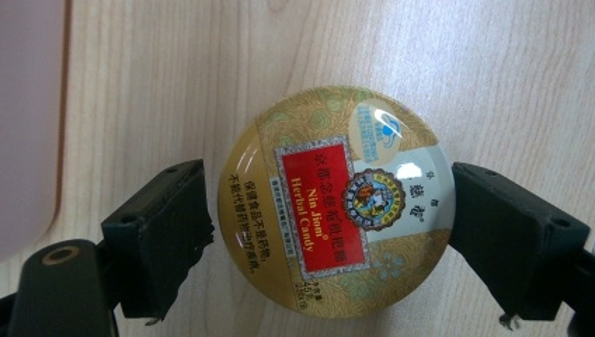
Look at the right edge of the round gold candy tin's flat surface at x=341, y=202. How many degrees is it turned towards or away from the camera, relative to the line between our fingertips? towards the camera by 3 deg
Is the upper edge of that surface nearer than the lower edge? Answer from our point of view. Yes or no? yes
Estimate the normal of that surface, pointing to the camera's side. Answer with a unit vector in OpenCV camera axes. (-0.05, 0.11, -0.99)
